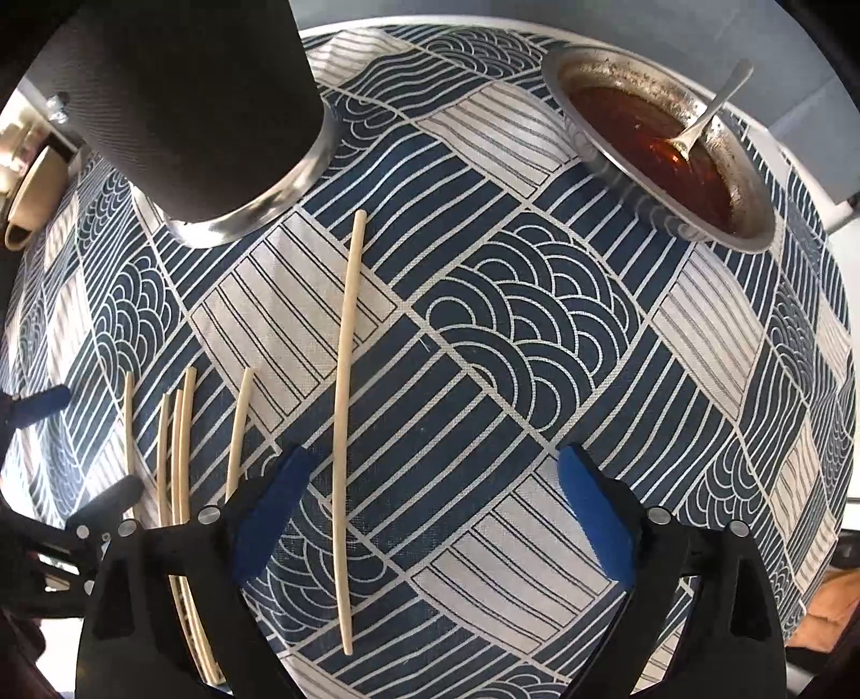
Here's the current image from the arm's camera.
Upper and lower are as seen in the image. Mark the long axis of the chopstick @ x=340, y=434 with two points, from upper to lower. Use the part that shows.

x=361, y=209 and x=347, y=655

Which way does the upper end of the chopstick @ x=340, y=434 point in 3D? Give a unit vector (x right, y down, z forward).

x=0.04, y=-0.98, z=0.19

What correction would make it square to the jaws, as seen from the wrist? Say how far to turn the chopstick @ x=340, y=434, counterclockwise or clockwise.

Turn it 2° counterclockwise

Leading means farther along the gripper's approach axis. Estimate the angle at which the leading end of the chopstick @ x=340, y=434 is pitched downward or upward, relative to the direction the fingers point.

66° upward

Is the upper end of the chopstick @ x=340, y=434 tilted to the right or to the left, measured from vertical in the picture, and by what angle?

2° to the right

